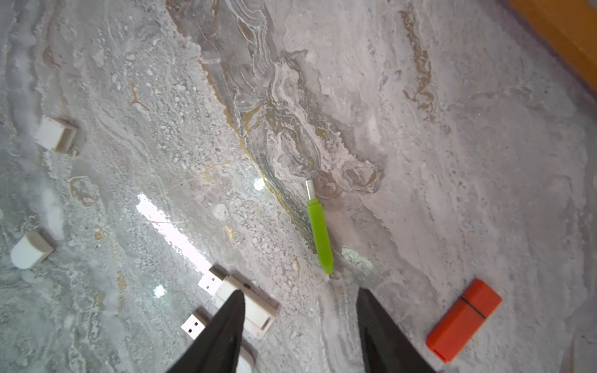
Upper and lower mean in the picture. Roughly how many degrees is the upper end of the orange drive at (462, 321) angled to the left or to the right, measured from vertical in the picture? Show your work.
Ends: upper (490, 286); lower (435, 355)
Result: To the right by 38°.
